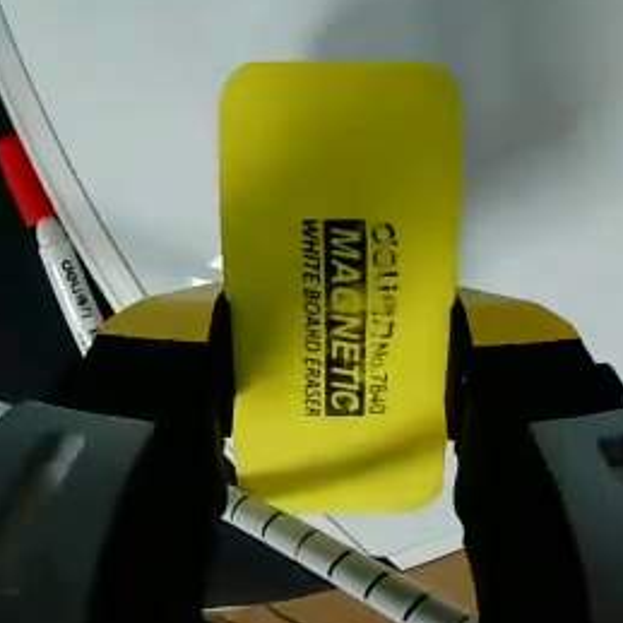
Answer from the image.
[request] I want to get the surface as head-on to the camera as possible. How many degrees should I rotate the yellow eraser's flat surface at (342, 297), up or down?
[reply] turn it up by 14 degrees
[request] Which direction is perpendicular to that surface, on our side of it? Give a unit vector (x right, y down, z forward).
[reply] x=-0.05, y=0.27, z=-0.96
